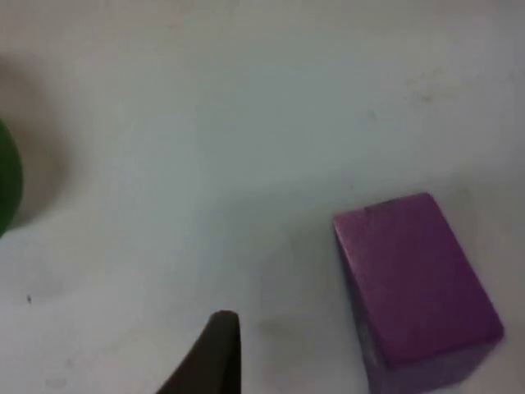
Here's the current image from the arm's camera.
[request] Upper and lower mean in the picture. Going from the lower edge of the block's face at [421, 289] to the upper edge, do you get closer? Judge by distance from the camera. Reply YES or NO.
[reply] NO
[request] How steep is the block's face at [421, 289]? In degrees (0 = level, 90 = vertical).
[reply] 46°
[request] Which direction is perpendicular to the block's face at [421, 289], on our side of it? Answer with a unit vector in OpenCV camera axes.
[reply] x=-0.15, y=-0.57, z=-0.81
